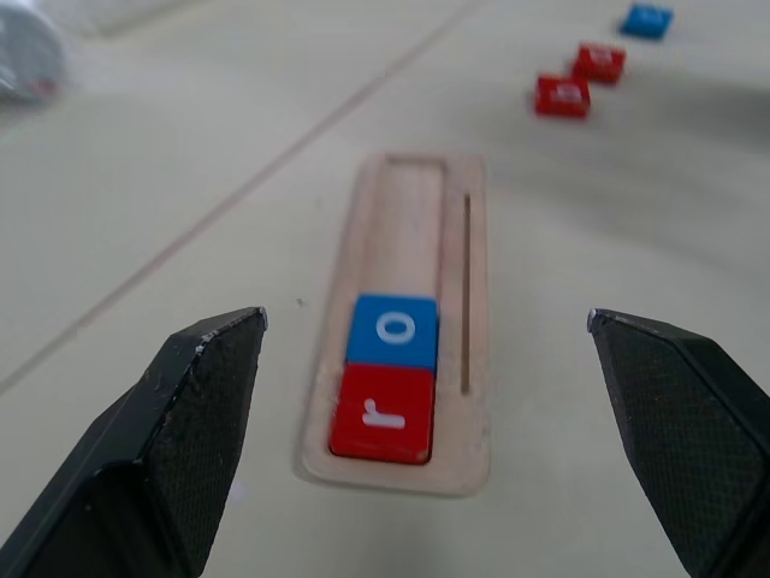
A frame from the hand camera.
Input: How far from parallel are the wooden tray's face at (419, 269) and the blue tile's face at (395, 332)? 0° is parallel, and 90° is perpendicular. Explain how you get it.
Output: Normal (right, down, forward): (-0.01, -0.66, -0.75)
Other normal: (-0.01, -0.68, -0.73)
Result: 2°.
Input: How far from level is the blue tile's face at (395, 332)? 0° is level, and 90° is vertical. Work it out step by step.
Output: Normal (right, down, forward): (-0.01, -0.68, -0.73)
Up: (-0.02, -0.65, -0.76)
Result: 3°.
